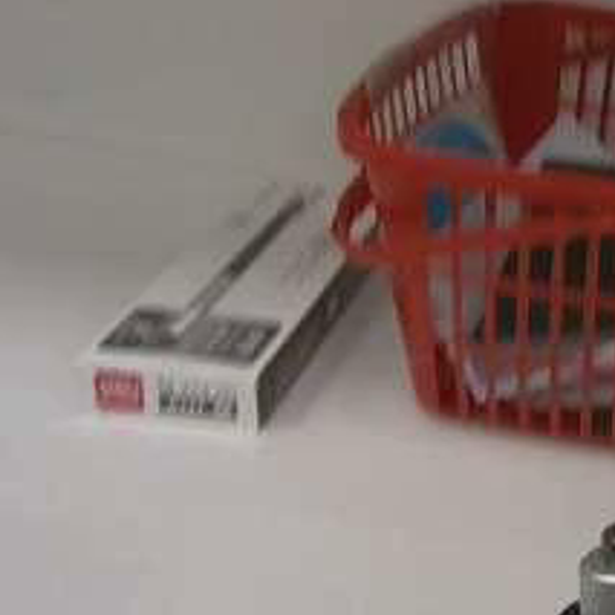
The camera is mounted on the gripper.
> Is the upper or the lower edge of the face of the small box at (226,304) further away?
the upper edge
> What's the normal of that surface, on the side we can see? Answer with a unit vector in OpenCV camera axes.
(-0.05, -0.85, -0.53)
